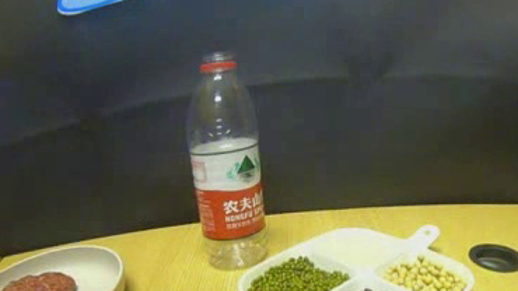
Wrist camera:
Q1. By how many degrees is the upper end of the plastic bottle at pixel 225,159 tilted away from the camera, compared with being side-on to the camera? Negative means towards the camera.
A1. -2

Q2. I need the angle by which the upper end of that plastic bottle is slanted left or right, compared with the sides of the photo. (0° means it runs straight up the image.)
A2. 5° left

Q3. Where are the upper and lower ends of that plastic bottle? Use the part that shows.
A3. 219,52 and 239,268

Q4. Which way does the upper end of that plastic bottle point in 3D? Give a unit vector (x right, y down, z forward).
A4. [-0.08, -1.00, -0.01]

